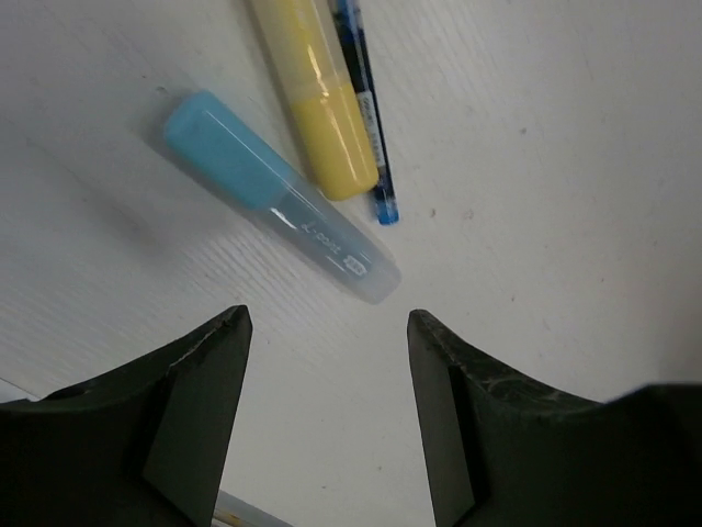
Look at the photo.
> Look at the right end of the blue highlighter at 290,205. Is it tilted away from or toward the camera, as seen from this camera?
away
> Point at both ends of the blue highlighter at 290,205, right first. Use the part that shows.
390,294 and 178,107
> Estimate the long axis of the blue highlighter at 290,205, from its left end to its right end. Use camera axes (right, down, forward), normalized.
(0.61, 0.54, 0.58)
